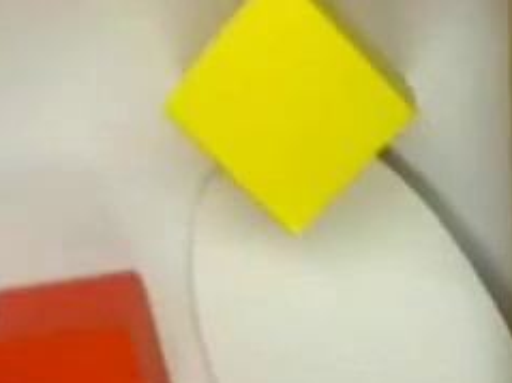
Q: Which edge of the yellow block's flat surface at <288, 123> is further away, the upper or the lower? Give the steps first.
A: Normal (right, down, forward): [-0.11, 0.46, -0.88]
Result: The lower edge
